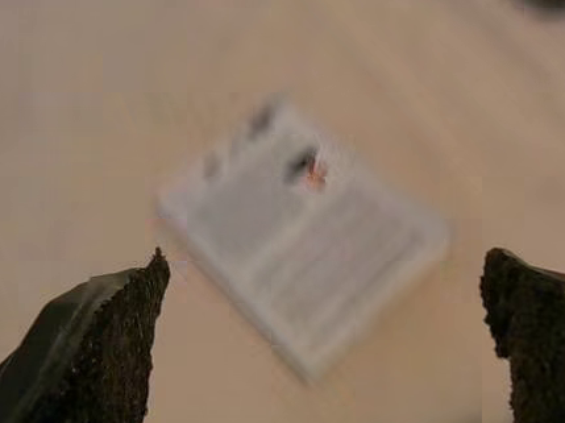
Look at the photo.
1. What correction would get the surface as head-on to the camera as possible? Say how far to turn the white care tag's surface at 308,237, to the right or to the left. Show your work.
Normal (right, down, forward): (-0.11, -0.47, -0.88)
Result: Turn it to the right by 4 deg.
